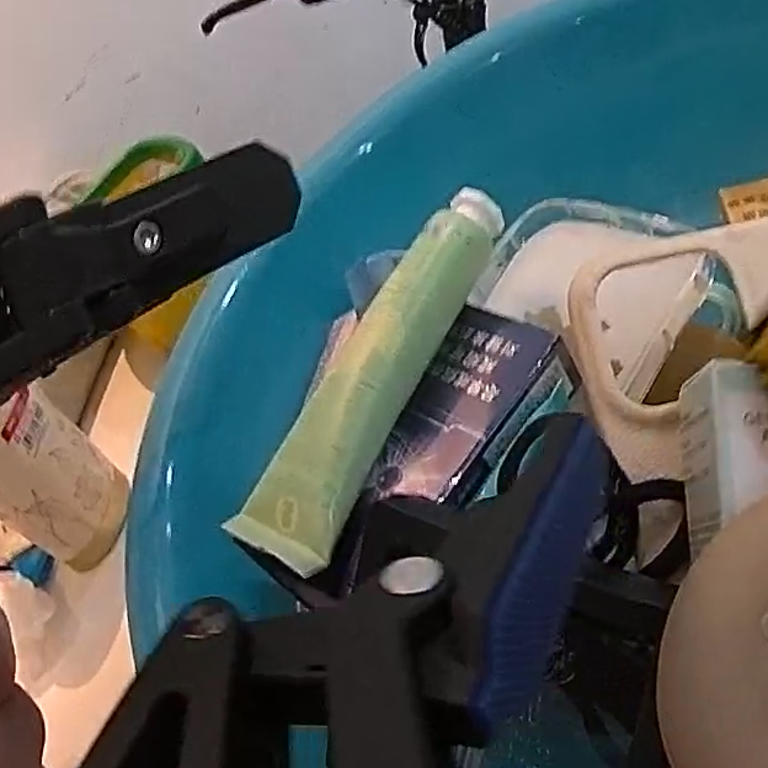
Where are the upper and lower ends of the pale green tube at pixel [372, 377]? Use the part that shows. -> [488, 197] and [272, 563]
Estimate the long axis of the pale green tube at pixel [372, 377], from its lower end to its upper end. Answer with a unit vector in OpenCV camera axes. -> (0.51, -0.81, 0.30)
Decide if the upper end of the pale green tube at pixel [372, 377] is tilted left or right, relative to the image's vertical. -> right
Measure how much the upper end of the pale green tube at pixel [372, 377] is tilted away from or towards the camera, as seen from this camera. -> away by 19 degrees
